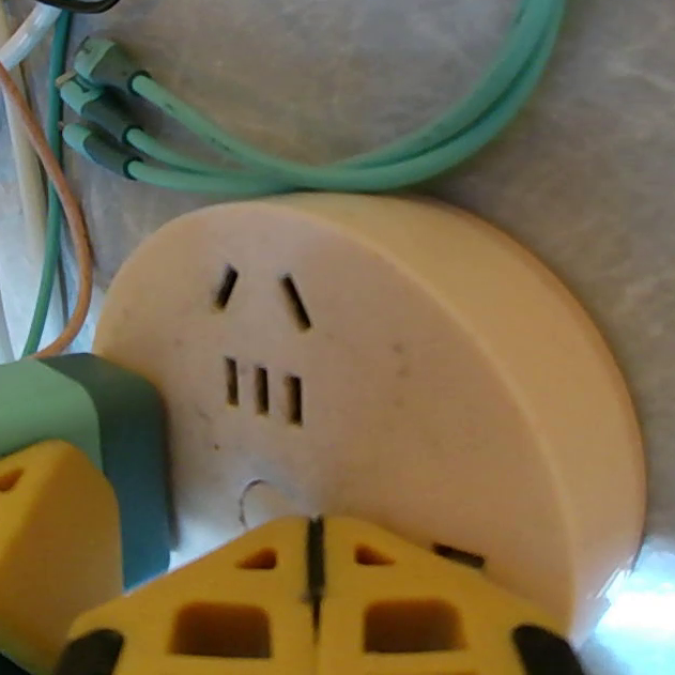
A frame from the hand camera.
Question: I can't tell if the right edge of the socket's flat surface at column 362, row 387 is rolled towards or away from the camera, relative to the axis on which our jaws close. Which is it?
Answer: Towards.

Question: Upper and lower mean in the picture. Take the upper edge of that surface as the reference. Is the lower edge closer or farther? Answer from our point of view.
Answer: Farther.

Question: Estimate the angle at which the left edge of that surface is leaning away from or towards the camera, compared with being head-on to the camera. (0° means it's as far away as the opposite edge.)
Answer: 37 degrees away.

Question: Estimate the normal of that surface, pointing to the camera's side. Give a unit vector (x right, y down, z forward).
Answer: (-0.61, 0.21, -0.76)

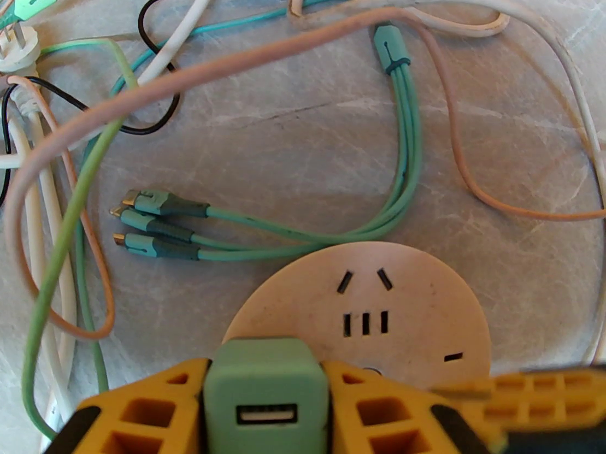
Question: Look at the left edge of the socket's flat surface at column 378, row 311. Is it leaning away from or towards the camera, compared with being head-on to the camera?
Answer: Towards.

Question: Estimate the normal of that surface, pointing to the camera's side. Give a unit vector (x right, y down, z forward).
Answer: (0.08, -0.10, -0.99)

